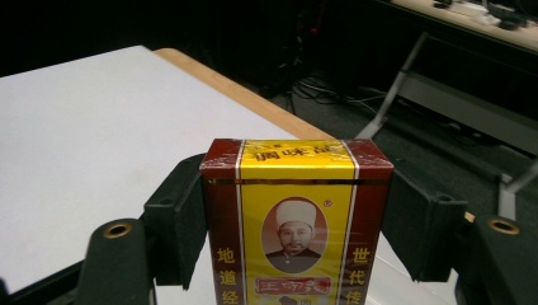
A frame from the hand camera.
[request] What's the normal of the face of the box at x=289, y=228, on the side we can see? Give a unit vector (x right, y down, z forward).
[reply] [0.01, 0.37, -0.93]
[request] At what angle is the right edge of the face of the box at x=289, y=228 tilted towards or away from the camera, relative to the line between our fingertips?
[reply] 0°
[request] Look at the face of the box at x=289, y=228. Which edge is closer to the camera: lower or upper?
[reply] upper
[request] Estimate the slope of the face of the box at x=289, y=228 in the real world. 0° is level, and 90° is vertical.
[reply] 68°
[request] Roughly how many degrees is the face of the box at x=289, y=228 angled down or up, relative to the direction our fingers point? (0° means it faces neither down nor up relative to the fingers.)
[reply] 4° down
